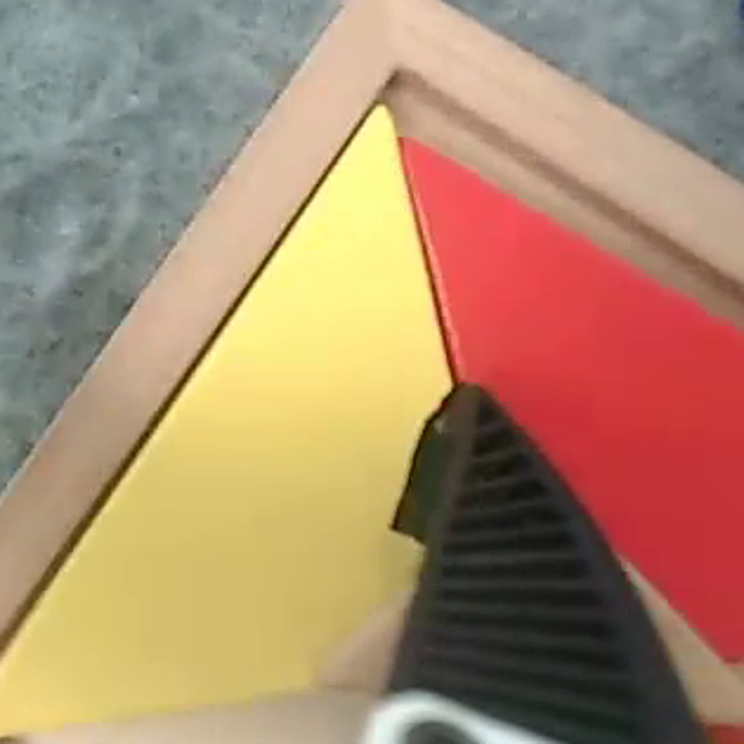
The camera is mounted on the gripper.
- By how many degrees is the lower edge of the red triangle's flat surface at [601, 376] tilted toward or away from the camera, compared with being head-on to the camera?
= Away from the camera by 2 degrees.
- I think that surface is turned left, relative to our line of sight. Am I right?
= No.
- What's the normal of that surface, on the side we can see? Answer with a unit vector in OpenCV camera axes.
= [0.19, 0.04, -0.98]
